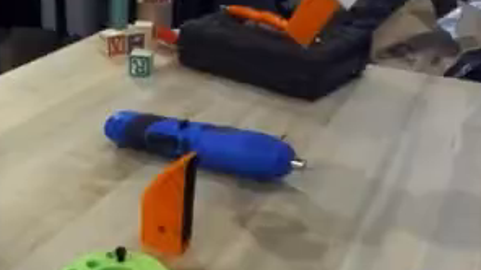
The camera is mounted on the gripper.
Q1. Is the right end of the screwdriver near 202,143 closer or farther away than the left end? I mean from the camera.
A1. Closer.

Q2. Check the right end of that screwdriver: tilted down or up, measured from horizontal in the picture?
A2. Down.

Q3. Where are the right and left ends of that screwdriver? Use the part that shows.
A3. 302,167 and 105,120

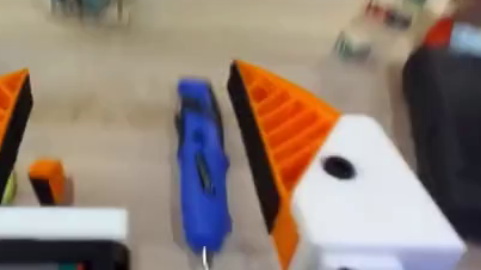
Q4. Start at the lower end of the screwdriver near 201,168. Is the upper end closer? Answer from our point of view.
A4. No.

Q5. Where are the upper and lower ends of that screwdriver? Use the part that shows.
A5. 195,78 and 208,269

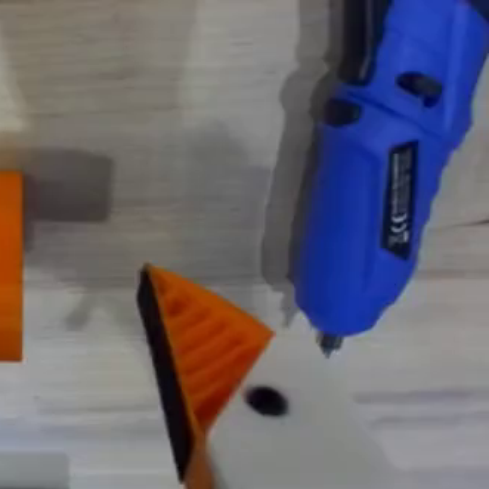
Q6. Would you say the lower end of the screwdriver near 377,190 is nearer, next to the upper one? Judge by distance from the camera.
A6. No.

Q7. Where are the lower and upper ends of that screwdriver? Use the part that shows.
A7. 326,354 and 438,0

